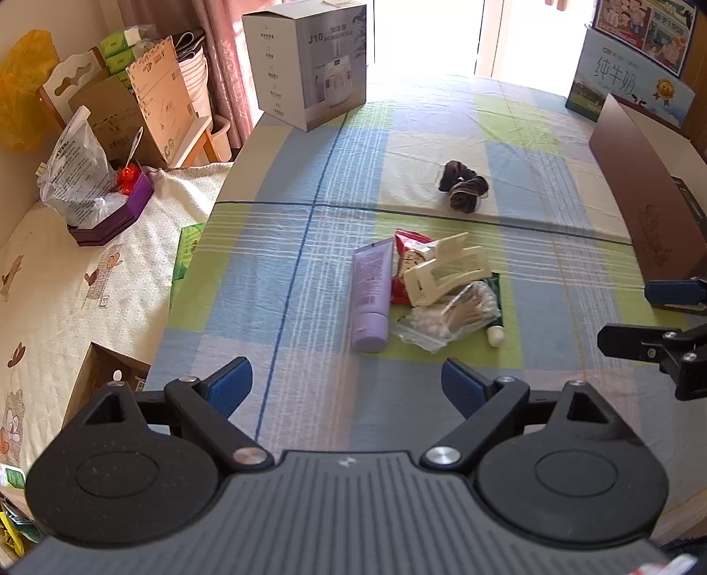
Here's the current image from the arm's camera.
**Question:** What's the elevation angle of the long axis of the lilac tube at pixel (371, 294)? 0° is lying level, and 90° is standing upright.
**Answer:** 9 degrees

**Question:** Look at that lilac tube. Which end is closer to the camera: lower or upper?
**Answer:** the lower end

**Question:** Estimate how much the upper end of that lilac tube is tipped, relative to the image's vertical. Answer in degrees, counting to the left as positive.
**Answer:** -3

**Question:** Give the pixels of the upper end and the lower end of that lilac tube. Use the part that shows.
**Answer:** (373, 237) and (368, 352)

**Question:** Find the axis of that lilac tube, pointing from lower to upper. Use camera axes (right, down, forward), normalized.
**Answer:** x=0.07, y=-0.77, z=0.64

